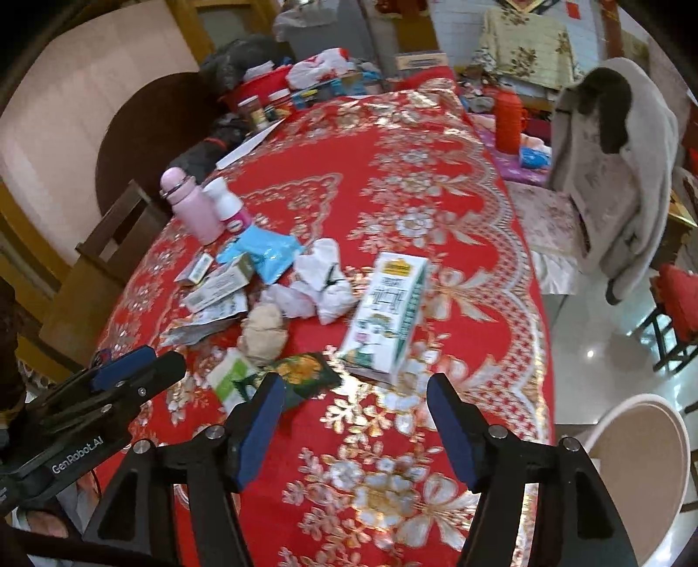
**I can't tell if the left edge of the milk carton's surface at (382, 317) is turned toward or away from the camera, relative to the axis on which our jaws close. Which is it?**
away

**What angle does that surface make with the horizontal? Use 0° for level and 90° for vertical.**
3°

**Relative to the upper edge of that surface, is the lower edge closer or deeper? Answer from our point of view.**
closer

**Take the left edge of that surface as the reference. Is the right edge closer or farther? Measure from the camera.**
closer

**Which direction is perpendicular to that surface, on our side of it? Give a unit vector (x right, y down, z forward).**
x=-0.25, y=-0.58, z=-0.77

